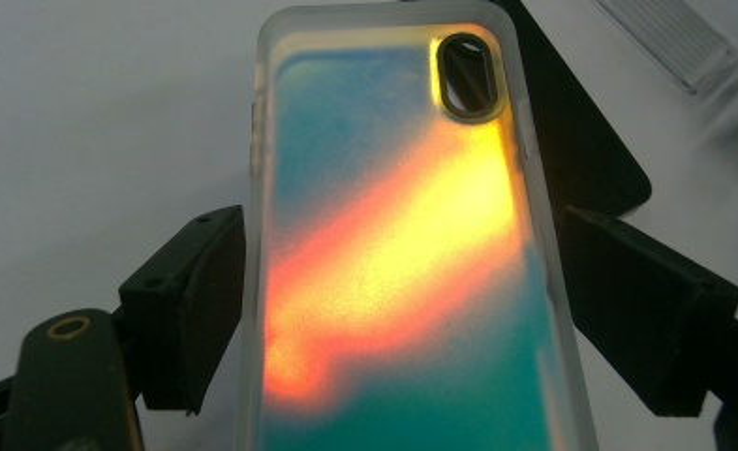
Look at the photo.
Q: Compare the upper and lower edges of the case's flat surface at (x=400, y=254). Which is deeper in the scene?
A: upper
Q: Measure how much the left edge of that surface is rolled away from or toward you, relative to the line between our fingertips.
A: 2 degrees away
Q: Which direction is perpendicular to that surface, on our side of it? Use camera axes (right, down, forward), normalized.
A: [-0.01, -0.32, -0.95]
